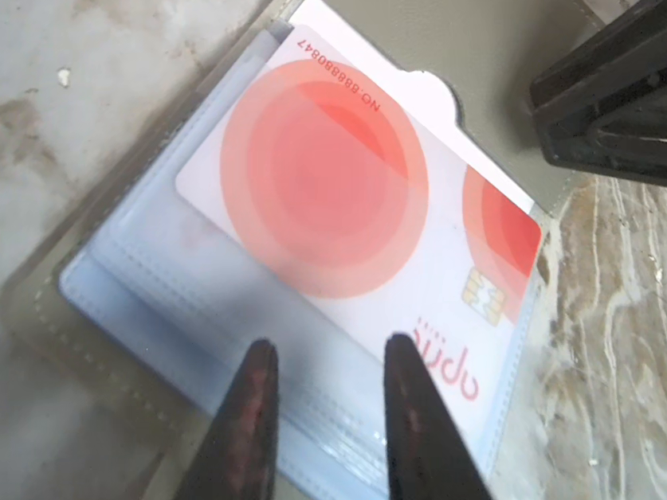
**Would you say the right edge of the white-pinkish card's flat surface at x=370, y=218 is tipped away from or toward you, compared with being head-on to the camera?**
Away

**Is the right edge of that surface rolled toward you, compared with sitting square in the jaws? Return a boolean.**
False

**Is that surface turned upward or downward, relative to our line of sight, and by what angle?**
Up by 7 degrees

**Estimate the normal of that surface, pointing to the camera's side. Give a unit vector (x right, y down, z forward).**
[0.38, -0.06, -0.92]

